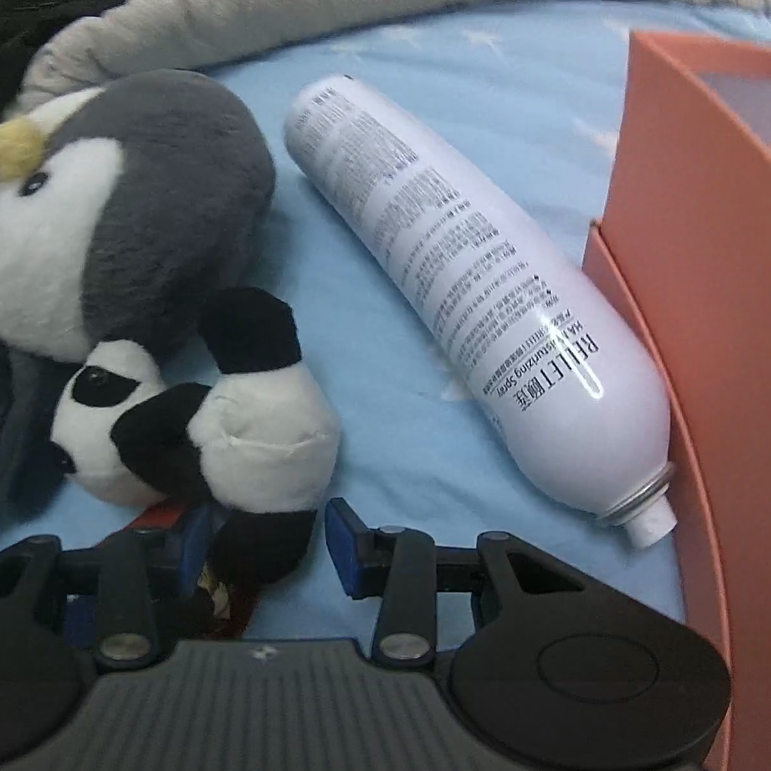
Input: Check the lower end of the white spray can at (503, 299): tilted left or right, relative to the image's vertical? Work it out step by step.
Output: Ends: lower (655, 542); upper (301, 92)
Result: Right.
